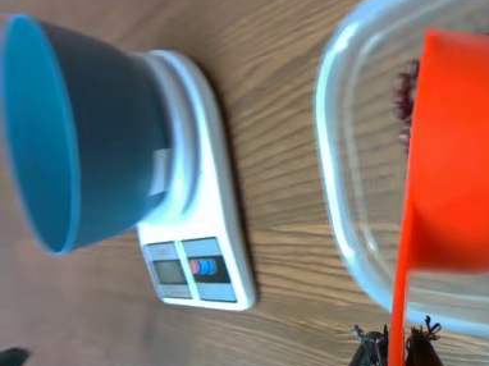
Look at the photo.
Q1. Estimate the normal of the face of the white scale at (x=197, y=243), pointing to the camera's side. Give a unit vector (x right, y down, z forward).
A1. x=-0.81, y=0.19, z=-0.55

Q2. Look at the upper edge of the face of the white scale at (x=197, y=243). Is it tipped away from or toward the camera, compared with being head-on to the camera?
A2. toward the camera

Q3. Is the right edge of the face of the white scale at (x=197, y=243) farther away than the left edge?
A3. no

